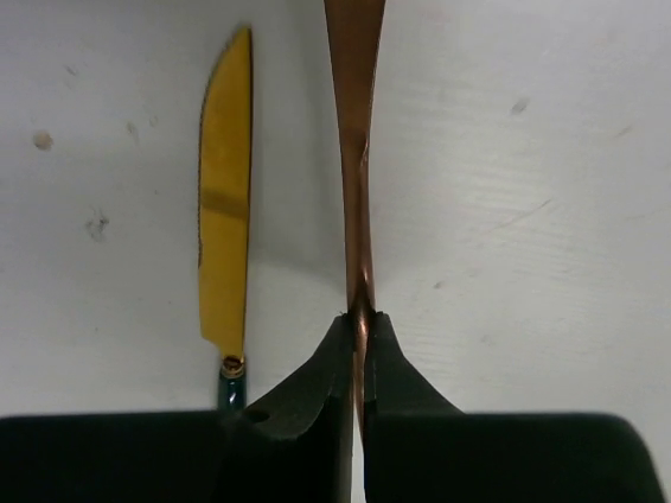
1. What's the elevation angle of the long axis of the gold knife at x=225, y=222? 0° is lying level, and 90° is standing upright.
0 degrees
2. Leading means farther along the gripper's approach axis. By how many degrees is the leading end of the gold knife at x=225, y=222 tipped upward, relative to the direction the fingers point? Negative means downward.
75
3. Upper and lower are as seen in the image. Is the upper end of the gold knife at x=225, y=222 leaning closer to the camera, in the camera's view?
yes
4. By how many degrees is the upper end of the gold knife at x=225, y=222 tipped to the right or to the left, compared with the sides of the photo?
0 degrees
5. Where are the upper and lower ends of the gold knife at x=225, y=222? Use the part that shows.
x=227, y=24 and x=225, y=409
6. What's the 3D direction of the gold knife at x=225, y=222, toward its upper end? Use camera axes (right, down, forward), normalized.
(0.13, -0.82, -0.55)
